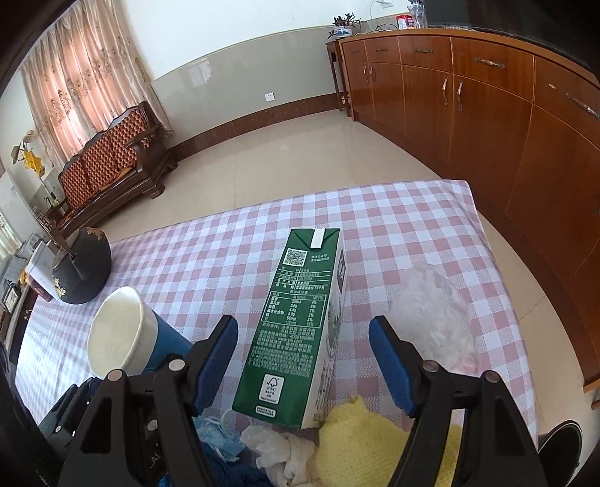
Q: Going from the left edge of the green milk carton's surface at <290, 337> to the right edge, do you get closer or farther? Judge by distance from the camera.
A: closer
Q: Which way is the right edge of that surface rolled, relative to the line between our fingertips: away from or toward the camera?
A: toward
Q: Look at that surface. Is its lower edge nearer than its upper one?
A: yes
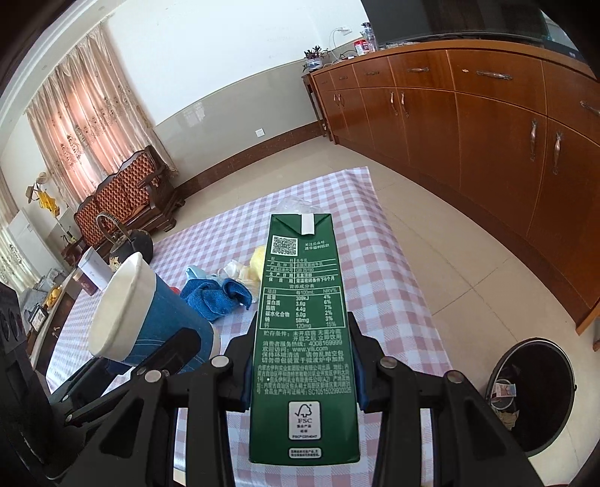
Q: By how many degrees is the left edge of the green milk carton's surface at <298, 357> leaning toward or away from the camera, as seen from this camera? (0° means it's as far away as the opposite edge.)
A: 5 degrees away
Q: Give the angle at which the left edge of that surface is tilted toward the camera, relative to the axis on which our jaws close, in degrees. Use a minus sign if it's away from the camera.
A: -4
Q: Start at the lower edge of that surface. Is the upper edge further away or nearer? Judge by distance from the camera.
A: further away
